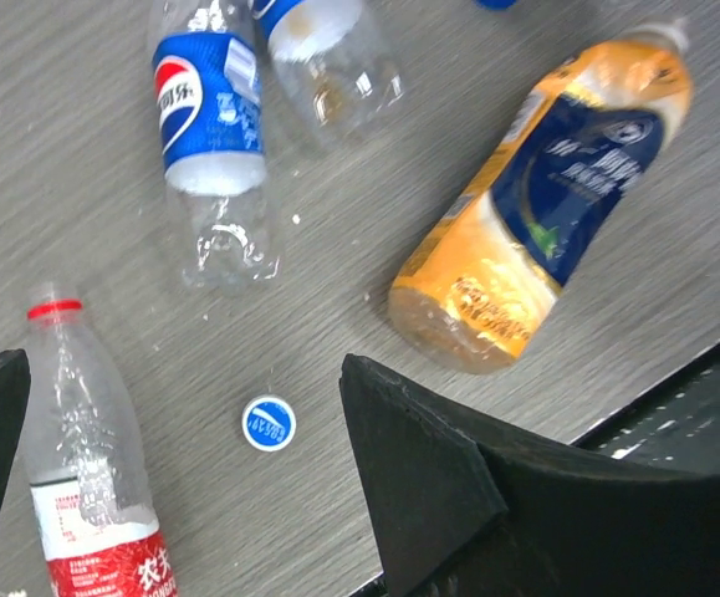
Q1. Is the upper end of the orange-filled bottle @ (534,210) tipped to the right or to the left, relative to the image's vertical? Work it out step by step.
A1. Ends: upper (673,18); lower (430,355)
Result: To the right.

